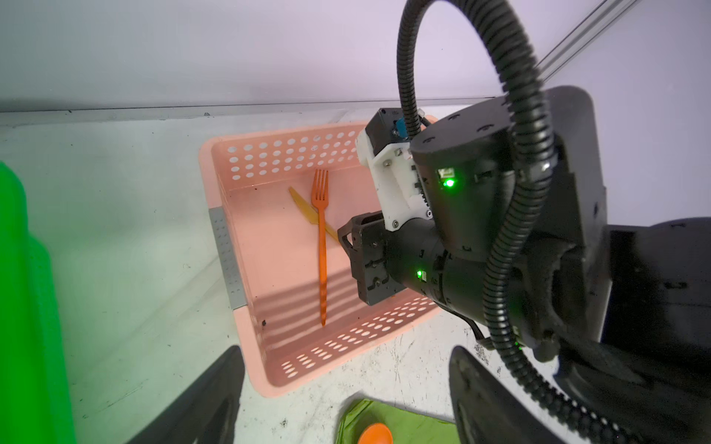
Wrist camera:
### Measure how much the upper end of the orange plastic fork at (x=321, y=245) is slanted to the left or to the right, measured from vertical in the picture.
2° to the left.

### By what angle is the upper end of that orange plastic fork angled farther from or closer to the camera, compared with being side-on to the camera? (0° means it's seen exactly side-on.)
16° farther from the camera.

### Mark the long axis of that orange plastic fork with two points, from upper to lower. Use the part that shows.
(x=319, y=169) and (x=324, y=325)

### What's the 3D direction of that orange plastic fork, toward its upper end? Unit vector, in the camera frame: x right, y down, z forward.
(-0.08, -0.94, 0.33)

